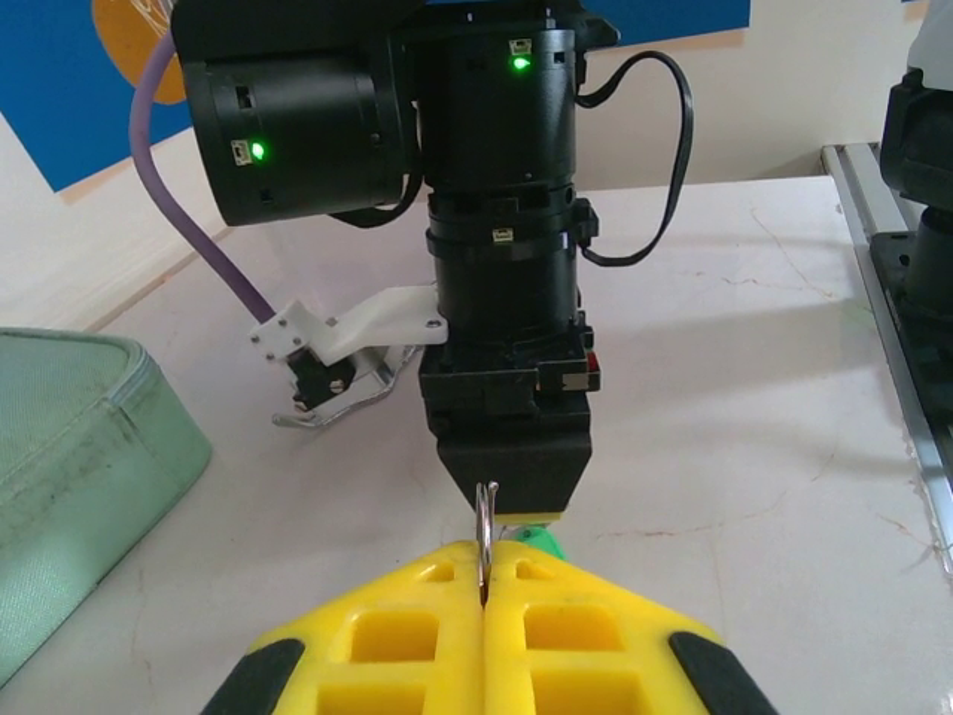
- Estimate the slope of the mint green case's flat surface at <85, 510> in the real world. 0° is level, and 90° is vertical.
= 89 deg
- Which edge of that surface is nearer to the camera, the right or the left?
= The left edge
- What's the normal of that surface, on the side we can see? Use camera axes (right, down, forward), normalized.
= x=0.90, y=0.05, z=-0.43
